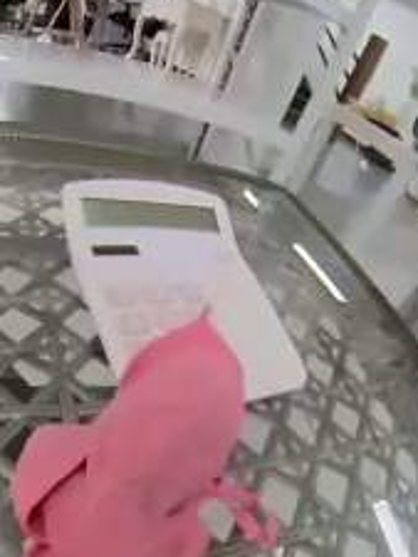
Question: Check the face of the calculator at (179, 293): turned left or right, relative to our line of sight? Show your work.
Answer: Normal (right, down, forward): (0.49, -0.64, -0.60)
Result: right

